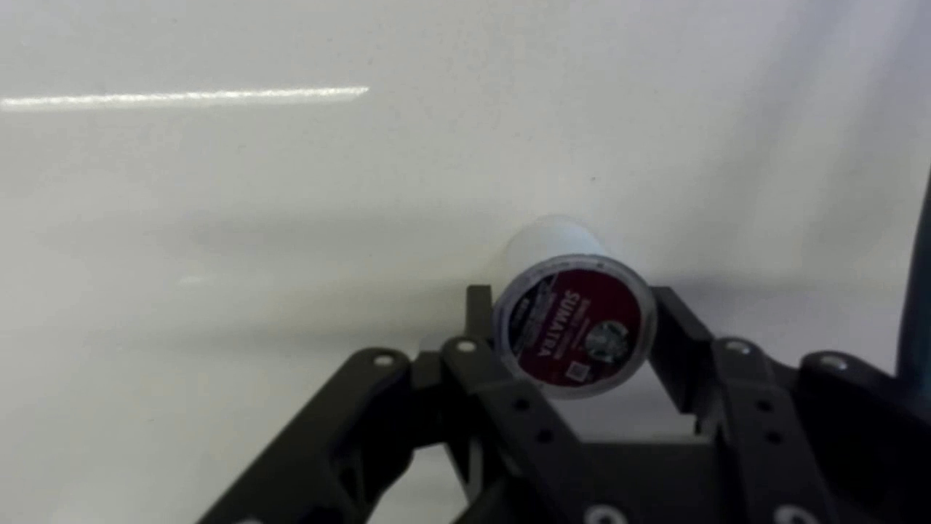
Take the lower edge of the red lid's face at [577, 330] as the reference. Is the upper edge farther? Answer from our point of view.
No.
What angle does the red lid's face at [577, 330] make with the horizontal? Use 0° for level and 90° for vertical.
5°.
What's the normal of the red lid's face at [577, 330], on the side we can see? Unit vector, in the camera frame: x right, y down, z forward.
[-0.04, 0.33, -0.94]
